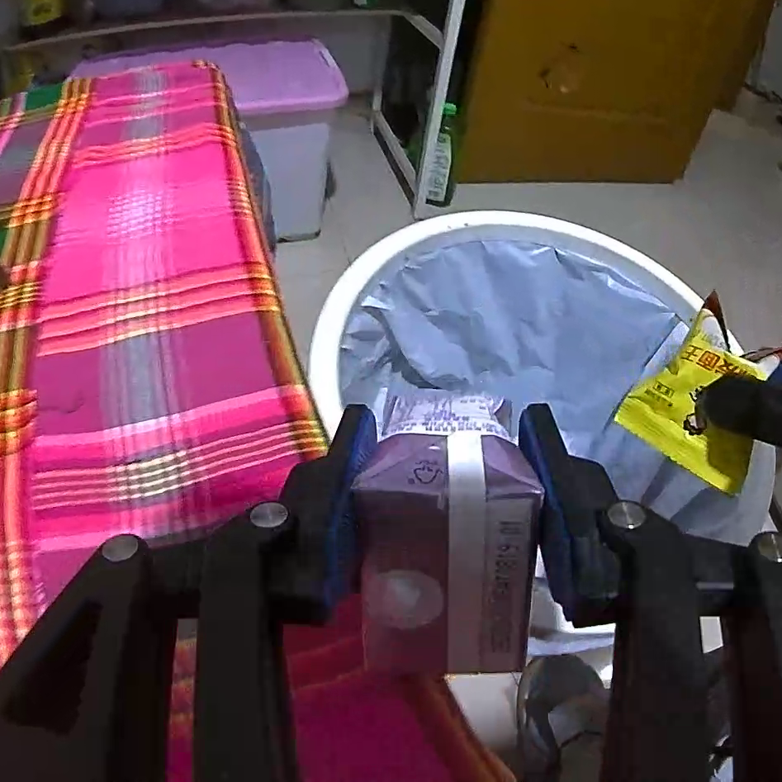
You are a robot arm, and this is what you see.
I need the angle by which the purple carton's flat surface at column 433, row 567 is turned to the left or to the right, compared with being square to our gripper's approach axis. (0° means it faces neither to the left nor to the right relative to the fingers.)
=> 4° to the left
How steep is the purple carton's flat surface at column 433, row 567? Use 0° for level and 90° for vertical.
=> 49°
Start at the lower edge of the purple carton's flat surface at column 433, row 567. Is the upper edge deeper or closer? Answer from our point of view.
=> closer
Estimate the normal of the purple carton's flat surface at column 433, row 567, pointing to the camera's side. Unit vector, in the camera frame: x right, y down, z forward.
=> [-0.17, 0.22, -0.96]
